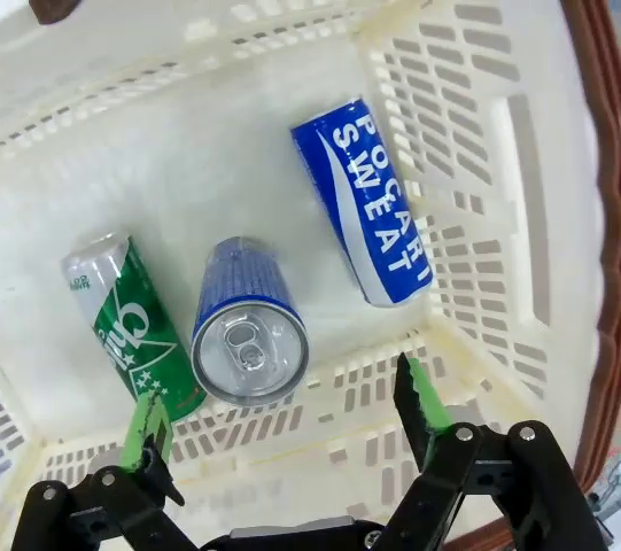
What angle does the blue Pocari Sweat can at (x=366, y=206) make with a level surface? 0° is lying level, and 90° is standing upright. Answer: 1 degree.
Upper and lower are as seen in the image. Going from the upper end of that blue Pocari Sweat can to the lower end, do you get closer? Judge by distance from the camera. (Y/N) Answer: N
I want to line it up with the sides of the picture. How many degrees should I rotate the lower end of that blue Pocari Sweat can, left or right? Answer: Turn it 20 degrees left.
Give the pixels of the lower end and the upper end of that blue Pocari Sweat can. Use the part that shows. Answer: (x=400, y=303) and (x=328, y=110)
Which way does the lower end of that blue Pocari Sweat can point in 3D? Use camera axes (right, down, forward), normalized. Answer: x=0.37, y=0.87, z=0.33
